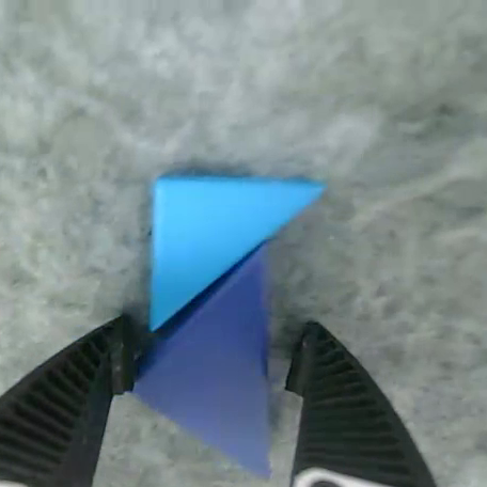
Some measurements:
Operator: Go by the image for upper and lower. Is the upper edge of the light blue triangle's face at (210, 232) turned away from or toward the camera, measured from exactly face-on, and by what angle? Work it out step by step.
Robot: Normal (right, down, forward): (0.17, 0.38, -0.91)
Result: 21° toward
